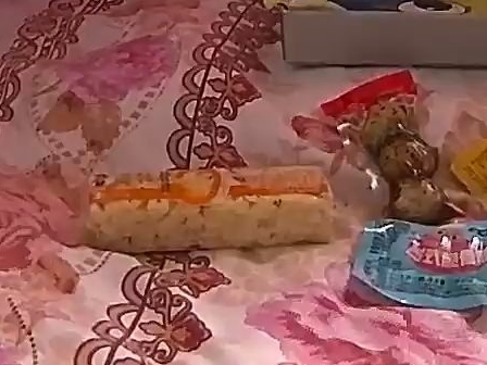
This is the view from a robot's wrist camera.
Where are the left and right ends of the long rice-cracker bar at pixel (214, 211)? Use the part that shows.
(80, 216) and (347, 203)
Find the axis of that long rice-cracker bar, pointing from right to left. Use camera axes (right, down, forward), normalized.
(-0.99, 0.05, -0.14)
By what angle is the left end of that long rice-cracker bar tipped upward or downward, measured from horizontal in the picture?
downward by 3 degrees
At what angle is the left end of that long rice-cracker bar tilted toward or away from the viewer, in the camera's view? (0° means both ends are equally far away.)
toward the viewer by 6 degrees
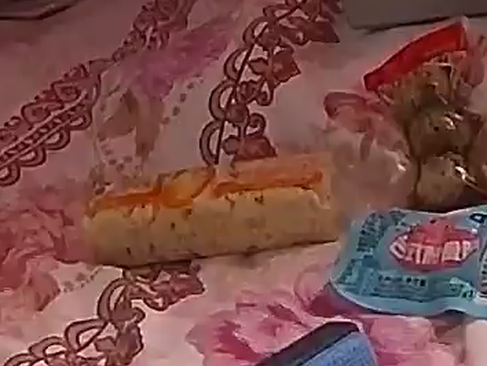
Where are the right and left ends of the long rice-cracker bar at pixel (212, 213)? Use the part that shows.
(344, 191) and (81, 235)
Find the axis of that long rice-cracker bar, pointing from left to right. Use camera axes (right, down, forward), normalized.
(0.94, -0.16, -0.29)
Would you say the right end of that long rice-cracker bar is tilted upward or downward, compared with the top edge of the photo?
upward
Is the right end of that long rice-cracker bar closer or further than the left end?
closer
